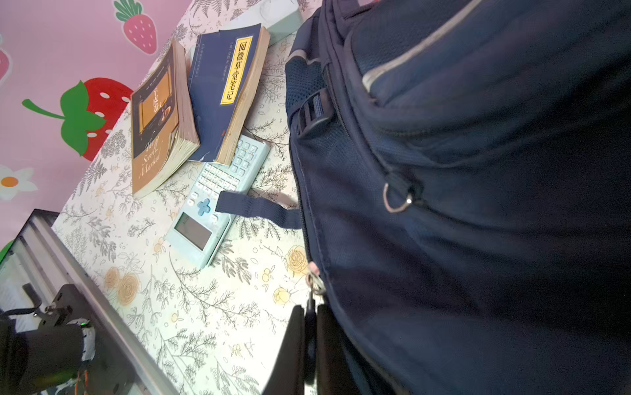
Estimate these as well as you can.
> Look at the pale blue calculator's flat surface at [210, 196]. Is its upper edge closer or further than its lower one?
further
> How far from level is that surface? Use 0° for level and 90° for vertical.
1 deg
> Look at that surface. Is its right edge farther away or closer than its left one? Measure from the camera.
closer
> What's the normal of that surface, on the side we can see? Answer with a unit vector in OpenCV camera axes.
[-0.29, -0.27, -0.92]
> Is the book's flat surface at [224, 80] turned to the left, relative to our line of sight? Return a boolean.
true
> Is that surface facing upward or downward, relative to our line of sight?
up
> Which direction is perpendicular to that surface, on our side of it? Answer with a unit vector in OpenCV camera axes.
[-0.42, -0.20, -0.89]
